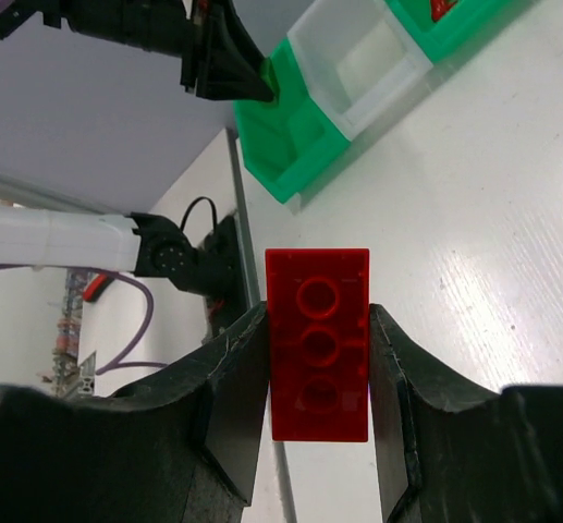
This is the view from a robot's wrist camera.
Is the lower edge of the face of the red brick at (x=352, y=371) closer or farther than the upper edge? farther
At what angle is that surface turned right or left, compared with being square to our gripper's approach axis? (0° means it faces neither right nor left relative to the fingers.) left by 4 degrees
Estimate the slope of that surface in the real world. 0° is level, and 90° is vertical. 45 degrees
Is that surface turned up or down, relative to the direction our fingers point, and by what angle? up by 44 degrees
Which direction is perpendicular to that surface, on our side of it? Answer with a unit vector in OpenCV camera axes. [-0.19, 0.11, -0.98]
